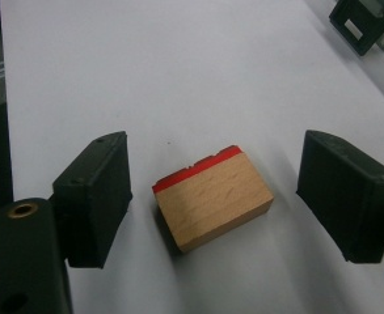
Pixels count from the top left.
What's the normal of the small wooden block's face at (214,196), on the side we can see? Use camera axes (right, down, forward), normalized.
(-0.09, -0.45, -0.89)
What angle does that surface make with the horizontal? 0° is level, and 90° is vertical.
0 degrees
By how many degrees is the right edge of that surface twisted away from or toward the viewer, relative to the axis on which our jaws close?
toward by 5 degrees
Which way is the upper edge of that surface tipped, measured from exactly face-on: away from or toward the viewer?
away
